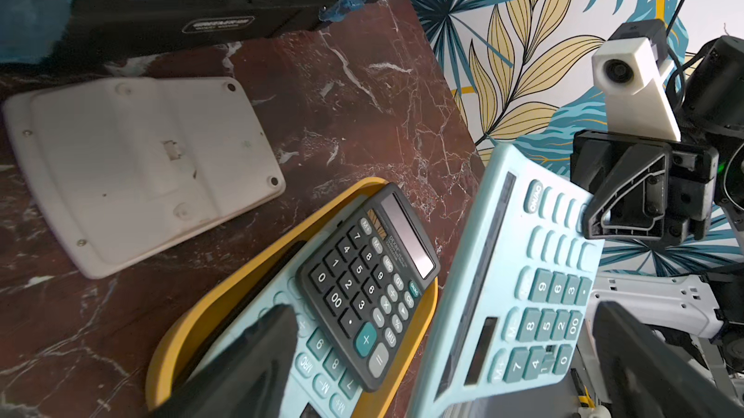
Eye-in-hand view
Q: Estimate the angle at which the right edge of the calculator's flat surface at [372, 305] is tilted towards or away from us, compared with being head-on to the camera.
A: Away by 45°.
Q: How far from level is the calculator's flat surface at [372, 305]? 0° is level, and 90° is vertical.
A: 5°.
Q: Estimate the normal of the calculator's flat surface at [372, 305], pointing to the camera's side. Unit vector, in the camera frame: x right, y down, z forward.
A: (0.71, -0.27, -0.65)
